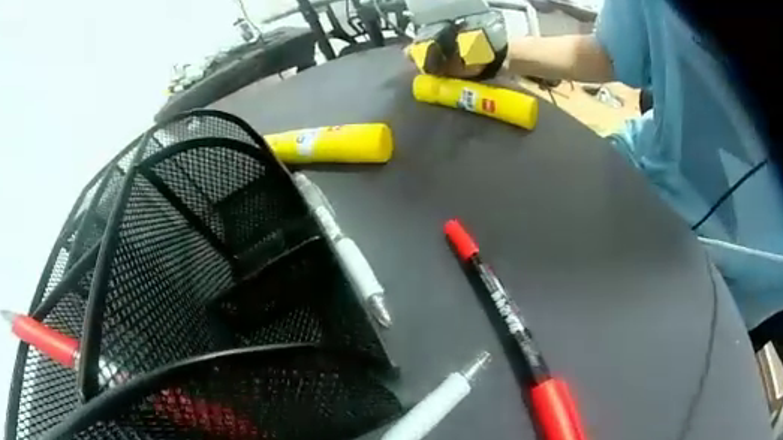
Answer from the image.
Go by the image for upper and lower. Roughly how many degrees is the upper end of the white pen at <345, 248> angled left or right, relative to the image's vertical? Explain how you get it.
Ends: upper <297, 173>; lower <390, 326>
Result: left by 31 deg
